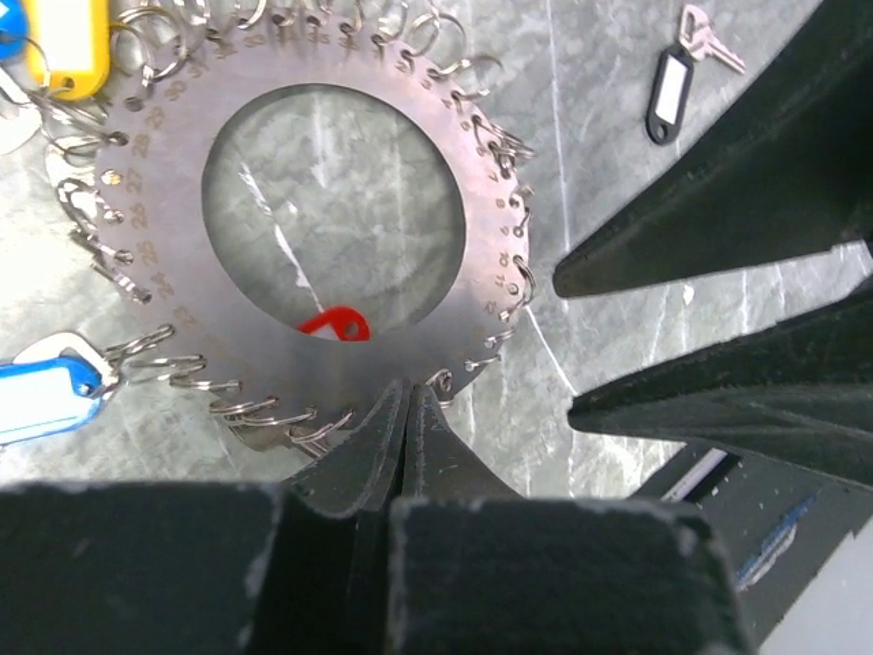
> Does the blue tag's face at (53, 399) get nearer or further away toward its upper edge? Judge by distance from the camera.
nearer
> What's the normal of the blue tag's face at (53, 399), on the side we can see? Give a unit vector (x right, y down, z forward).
x=0.46, y=0.15, z=-0.88
